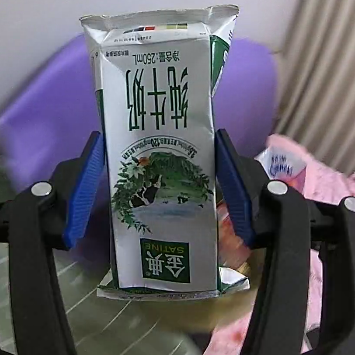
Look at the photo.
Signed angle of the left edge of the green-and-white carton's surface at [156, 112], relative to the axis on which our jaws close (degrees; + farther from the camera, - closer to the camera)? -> 7
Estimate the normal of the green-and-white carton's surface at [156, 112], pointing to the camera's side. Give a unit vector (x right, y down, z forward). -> x=-0.03, y=0.22, z=-0.98
